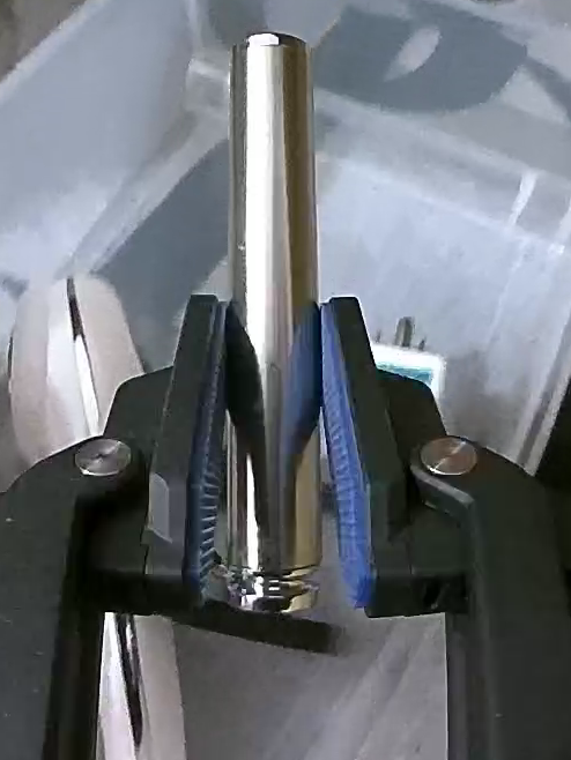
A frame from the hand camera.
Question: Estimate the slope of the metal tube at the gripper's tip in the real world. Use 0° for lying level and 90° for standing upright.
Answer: 19°.

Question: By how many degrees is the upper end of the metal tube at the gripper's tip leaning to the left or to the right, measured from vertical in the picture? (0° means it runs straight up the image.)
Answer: 1° left.

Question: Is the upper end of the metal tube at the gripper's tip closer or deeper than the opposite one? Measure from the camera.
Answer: Deeper.

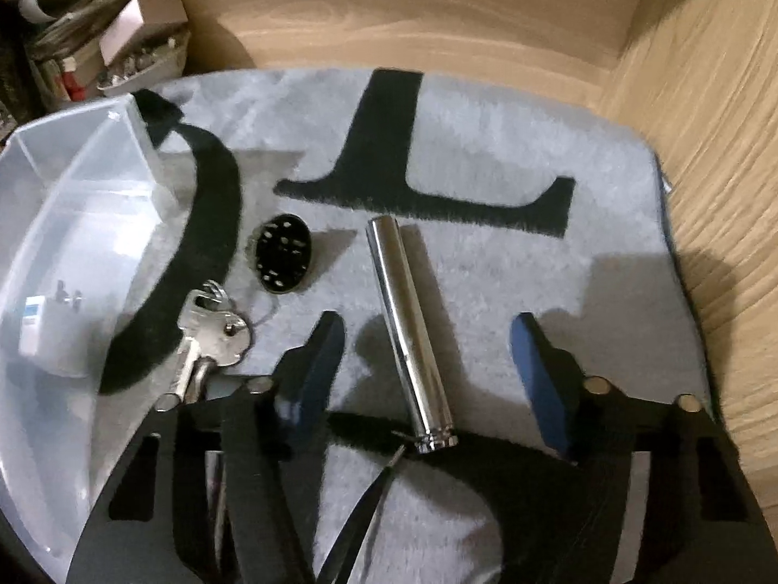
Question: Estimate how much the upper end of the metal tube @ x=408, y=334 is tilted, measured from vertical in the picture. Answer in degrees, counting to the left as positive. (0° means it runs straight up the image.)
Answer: 15

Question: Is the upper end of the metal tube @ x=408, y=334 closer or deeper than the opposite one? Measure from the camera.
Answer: Deeper.

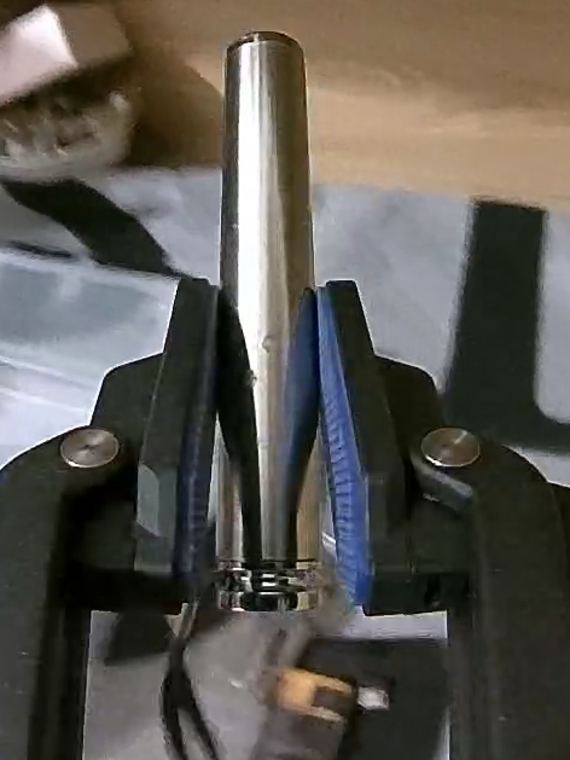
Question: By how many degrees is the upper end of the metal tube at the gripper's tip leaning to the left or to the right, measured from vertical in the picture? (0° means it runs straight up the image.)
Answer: 2° right.

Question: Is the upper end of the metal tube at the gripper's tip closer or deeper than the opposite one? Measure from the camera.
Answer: Deeper.

